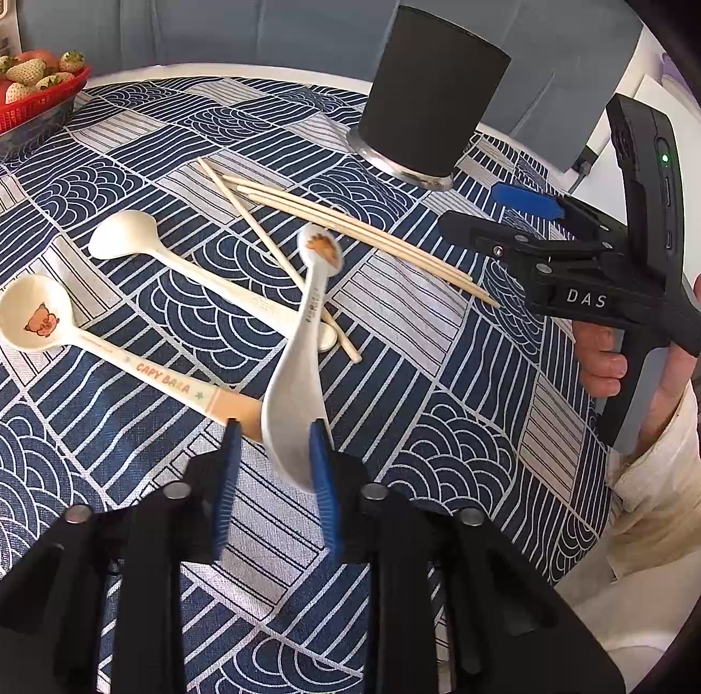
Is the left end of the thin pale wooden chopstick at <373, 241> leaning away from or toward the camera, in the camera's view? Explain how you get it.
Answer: Ends: left <240, 192>; right <498, 305>
Axis, right to left (right, down, forward): x=-0.91, y=-0.37, z=-0.18
Result: toward
